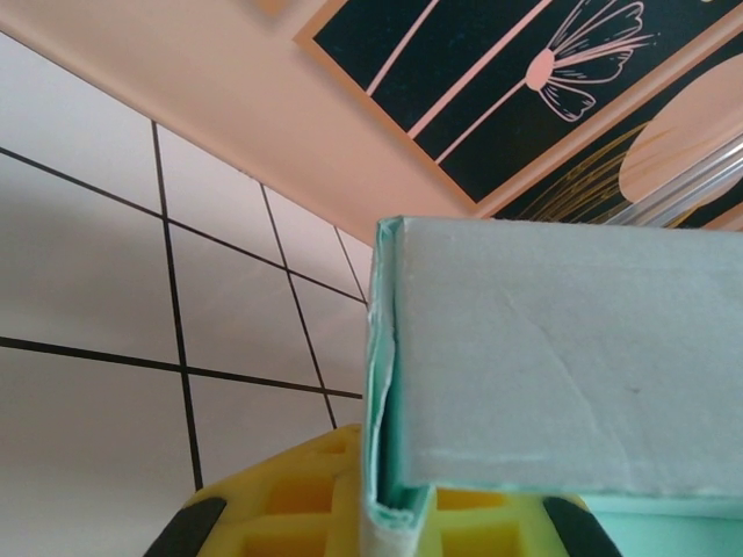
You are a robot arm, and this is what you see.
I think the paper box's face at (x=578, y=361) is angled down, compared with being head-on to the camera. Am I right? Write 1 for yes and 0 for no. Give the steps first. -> Normal (right, down, forward): x=0.06, y=-0.58, z=-0.81
Result: 0
